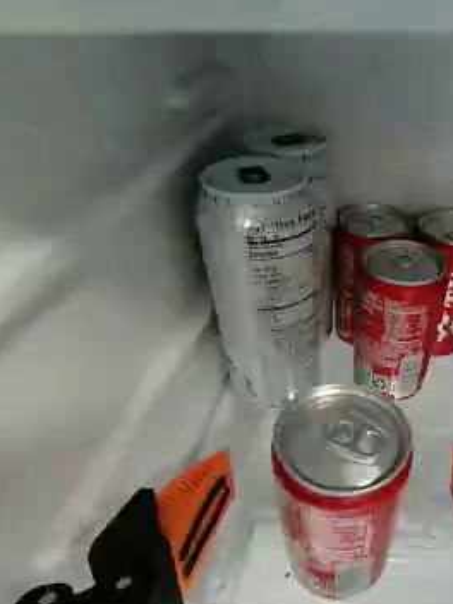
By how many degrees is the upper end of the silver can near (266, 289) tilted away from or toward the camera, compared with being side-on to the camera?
31 degrees toward the camera
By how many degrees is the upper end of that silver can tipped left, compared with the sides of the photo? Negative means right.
6
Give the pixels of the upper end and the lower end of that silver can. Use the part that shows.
(251, 157) and (279, 404)
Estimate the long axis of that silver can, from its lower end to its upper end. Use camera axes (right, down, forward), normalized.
x=-0.14, y=-0.86, z=-0.49
